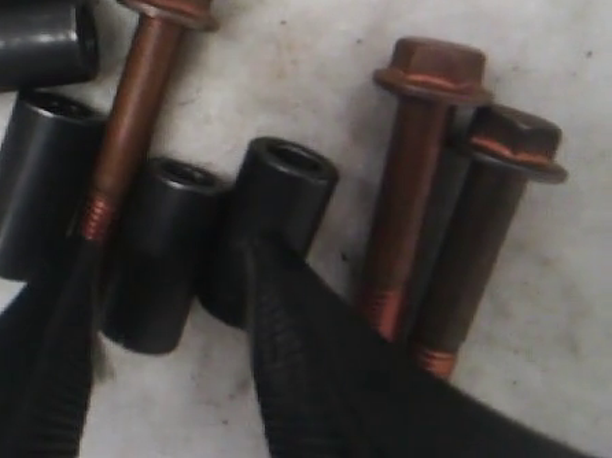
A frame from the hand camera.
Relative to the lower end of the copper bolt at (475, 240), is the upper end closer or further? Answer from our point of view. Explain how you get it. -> Ends: upper (524, 113); lower (425, 369)
Axis, lower to upper (right, down, forward): (0.28, -0.87, -0.41)
Result: closer
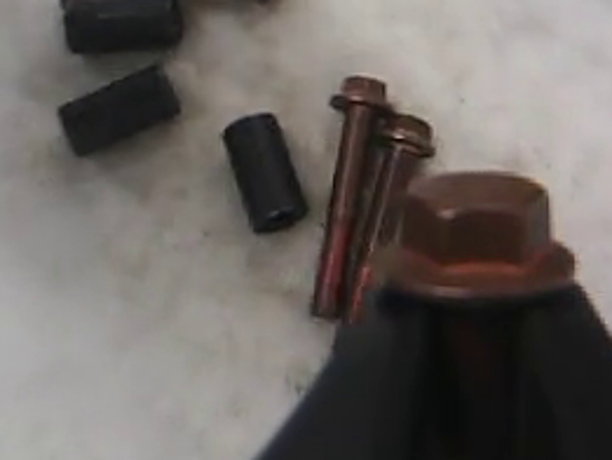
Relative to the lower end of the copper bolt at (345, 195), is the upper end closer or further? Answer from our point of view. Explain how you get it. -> Ends: upper (366, 77); lower (323, 318)
Axis, lower to upper (right, down, forward): (0.17, -0.98, 0.12)
Result: further
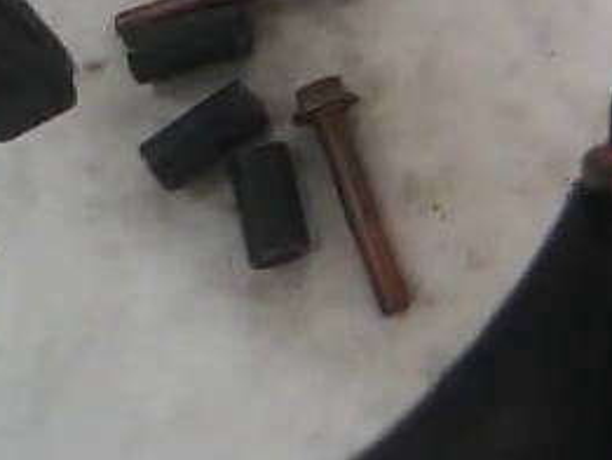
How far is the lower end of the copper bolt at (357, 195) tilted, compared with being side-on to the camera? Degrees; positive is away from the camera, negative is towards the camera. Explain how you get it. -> Ends: lower (397, 313); upper (317, 80)
Axis, upper to lower (right, down, forward): (0.34, 0.93, -0.12)
Result: -7
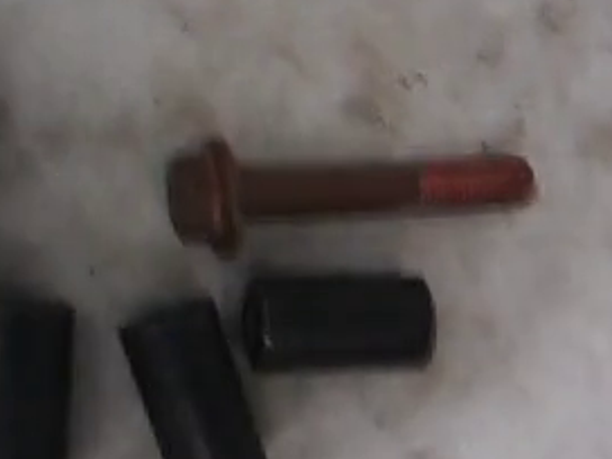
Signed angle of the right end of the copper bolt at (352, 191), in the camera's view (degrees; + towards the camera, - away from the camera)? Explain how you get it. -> Ends: right (533, 181); left (169, 202)
Axis, left to right (right, down, forward): (0.92, -0.07, 0.38)
Result: -26
